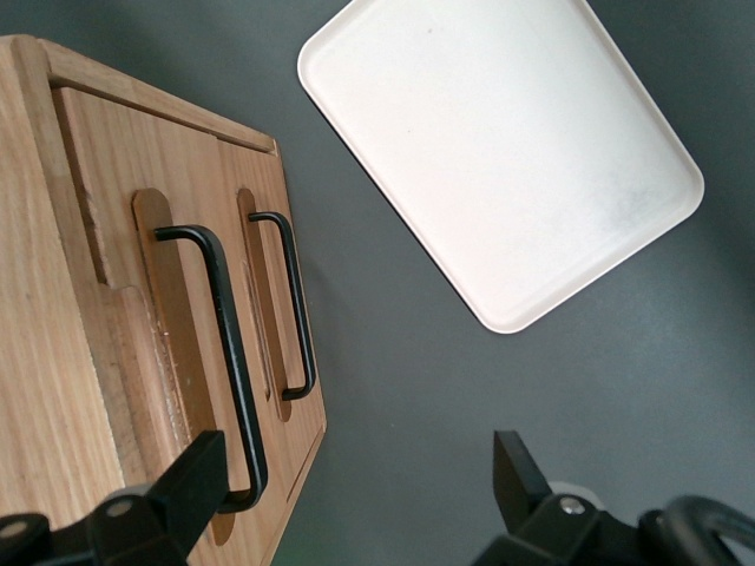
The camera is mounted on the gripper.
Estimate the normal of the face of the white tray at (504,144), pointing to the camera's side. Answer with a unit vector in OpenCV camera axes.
x=-0.11, y=0.19, z=-0.98
